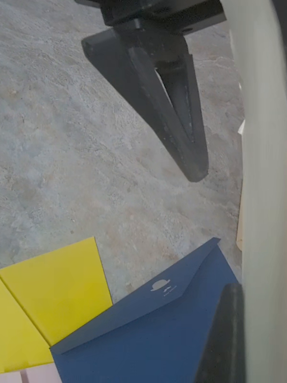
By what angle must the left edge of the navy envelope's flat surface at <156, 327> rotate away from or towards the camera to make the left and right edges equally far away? Turn it away from the camera by 22 degrees
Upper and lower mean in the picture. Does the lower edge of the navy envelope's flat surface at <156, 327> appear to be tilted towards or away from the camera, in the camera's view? Towards
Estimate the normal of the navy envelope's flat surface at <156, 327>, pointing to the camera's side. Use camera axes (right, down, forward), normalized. x=0.34, y=-0.41, z=-0.85
